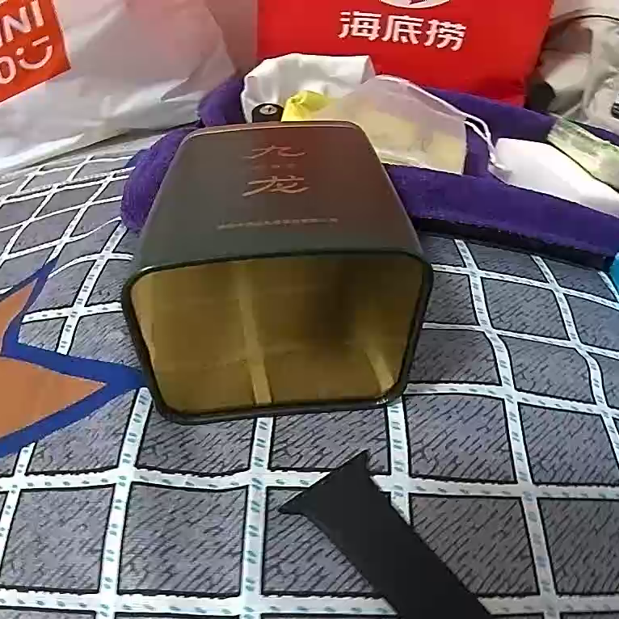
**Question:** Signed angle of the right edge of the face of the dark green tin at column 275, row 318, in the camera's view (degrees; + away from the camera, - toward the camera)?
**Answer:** 3

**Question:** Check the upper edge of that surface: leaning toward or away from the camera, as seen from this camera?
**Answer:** toward

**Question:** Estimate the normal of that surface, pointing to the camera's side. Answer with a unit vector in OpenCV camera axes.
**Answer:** (0.08, 0.63, -0.77)

